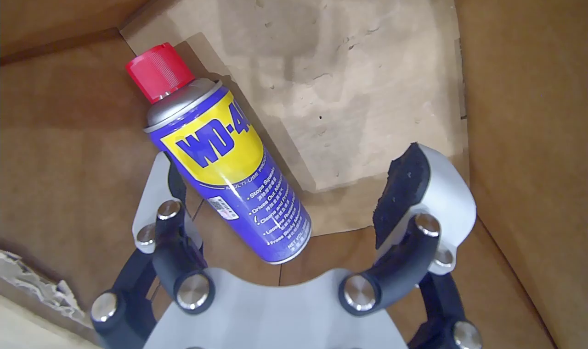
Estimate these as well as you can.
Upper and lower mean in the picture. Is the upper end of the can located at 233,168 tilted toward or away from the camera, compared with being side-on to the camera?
Toward the camera.
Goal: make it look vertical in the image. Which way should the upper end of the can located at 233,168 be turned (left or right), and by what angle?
Turn it right by 37 deg.
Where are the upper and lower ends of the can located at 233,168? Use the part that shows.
166,77 and 298,253
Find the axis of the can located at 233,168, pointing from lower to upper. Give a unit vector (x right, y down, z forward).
[-0.43, -0.71, -0.55]
